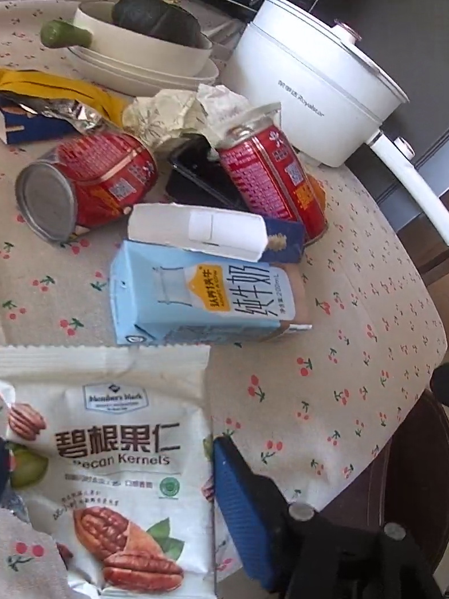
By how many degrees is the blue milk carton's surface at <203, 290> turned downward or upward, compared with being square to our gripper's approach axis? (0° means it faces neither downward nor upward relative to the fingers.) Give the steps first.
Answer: Normal (right, down, forward): (0.52, -0.39, -0.76)
Fingers: (-0.33, -0.12, 0.94)
Result: up by 31°
